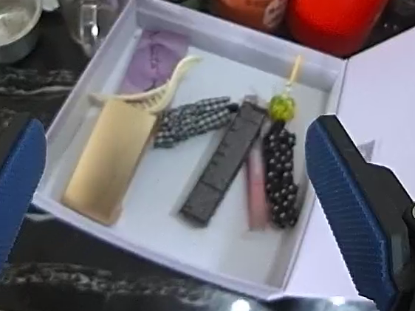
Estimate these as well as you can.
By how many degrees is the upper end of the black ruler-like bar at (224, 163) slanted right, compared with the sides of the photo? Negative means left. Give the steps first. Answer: Ends: upper (257, 103); lower (190, 223)
Result: 29
